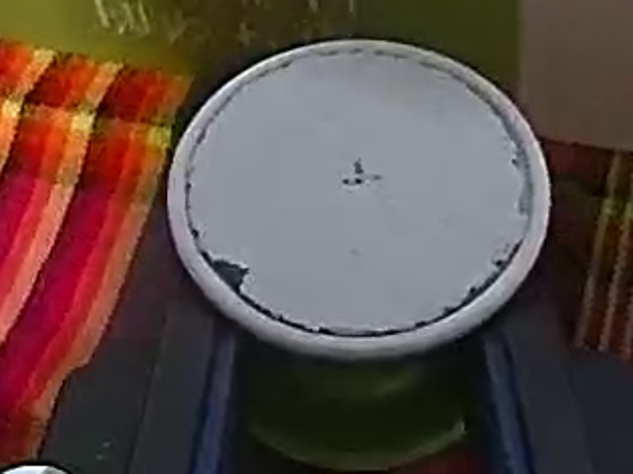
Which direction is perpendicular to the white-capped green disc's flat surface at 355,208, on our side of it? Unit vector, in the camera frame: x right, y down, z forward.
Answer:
(-0.04, -0.52, -0.86)
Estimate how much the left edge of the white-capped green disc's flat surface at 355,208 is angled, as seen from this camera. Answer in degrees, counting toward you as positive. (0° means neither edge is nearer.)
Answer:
-1
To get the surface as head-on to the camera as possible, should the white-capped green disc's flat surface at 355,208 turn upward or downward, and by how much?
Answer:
Turn it down by 32°.
